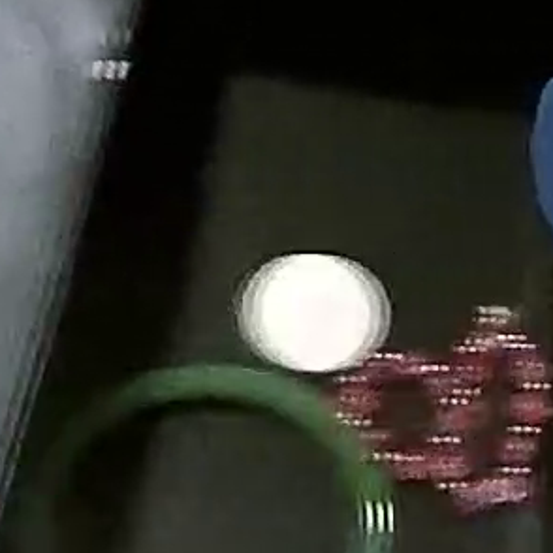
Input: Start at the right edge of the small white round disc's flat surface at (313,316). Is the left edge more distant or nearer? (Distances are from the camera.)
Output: nearer
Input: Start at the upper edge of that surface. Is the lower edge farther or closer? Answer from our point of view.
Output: closer
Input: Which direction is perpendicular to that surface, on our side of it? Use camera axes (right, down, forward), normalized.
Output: x=0.12, y=-0.43, z=-0.90
